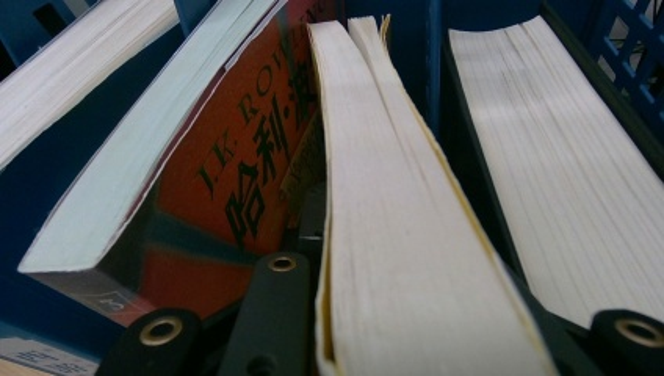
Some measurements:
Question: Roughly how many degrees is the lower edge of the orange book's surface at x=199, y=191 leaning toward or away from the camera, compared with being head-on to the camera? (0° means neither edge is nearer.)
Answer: Away from the camera by 3°.

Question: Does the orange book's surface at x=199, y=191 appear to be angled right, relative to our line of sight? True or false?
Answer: True.

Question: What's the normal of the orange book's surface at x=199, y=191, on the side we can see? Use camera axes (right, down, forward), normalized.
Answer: [0.96, 0.03, -0.26]

